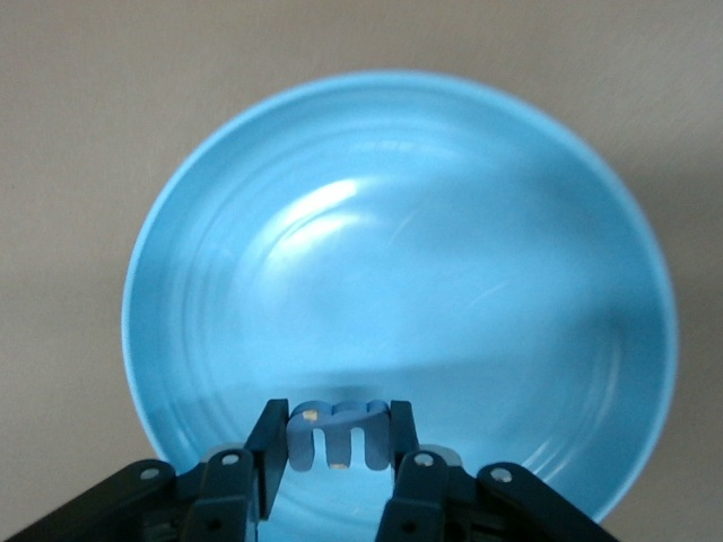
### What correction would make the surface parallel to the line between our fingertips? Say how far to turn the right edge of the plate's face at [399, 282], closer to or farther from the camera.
Turn it farther from the camera by 7 degrees.

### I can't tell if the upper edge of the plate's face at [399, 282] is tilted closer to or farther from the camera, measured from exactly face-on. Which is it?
Closer.

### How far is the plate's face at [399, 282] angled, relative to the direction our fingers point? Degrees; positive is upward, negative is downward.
-6

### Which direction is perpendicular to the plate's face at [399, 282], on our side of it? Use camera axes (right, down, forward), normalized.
[-0.13, 0.18, -0.97]

